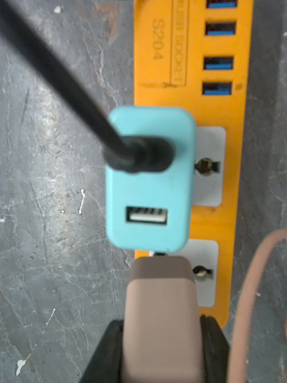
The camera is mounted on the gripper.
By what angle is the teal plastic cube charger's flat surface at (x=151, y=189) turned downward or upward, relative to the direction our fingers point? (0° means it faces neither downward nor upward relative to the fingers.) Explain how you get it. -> Normal (right, down, forward): (-0.18, 0.20, -0.96)
Fingers: (0.05, -0.46, 0.89)
Result: 16 degrees upward
